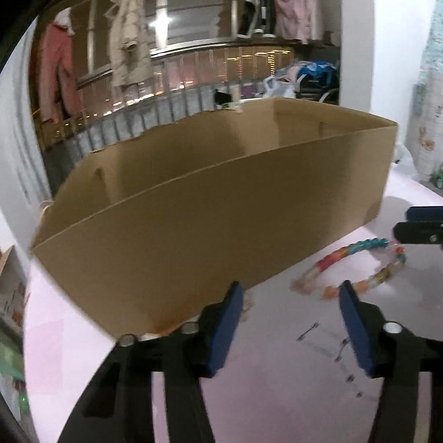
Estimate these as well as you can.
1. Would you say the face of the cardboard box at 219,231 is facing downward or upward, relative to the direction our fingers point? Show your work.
Normal (right, down, forward): x=0.35, y=0.52, z=-0.78
Fingers: x=0.29, y=-0.22, z=0.93
Result: downward
